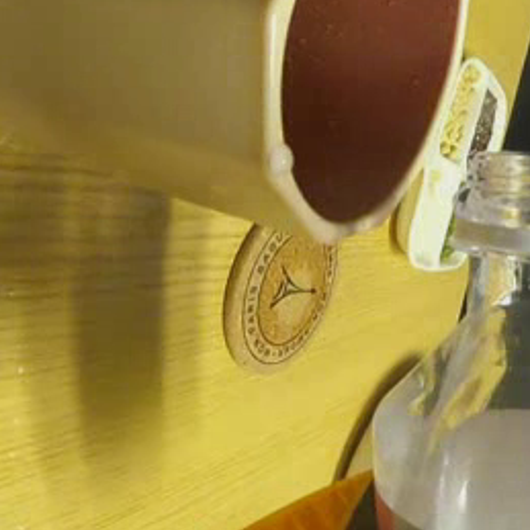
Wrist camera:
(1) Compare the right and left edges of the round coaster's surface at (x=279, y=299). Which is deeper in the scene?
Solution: the right edge
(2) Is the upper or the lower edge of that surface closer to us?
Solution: the upper edge
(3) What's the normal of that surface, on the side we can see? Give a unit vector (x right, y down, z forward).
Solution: (0.82, 0.20, -0.54)
